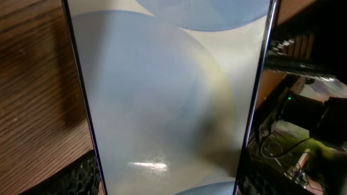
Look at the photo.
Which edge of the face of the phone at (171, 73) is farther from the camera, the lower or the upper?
Lower
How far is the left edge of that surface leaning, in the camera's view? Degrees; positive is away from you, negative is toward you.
-1
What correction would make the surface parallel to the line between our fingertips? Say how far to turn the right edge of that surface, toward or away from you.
Turn it 1° toward me
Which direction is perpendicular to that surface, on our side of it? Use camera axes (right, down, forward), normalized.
x=0.02, y=0.38, z=-0.92
